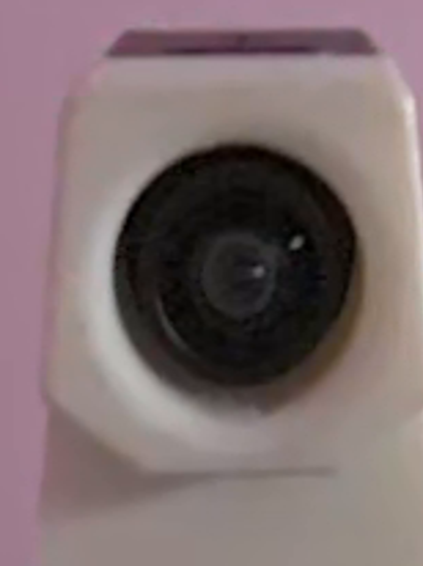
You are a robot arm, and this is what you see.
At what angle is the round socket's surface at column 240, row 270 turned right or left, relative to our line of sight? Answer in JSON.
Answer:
{"direction": "right", "degrees": 2}
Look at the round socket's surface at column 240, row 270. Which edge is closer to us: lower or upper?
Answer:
the upper edge
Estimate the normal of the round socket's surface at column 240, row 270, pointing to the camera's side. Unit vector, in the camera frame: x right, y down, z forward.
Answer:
[0.02, 0.17, -0.99]
